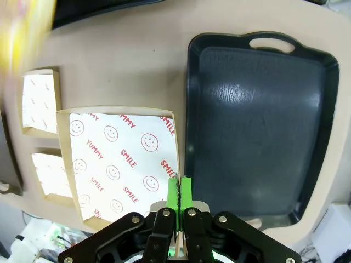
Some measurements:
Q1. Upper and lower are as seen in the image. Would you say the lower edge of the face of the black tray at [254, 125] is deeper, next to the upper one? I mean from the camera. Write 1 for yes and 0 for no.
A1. 1

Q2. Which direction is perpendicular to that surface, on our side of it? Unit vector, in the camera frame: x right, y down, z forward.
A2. (-0.09, 0.31, -0.95)

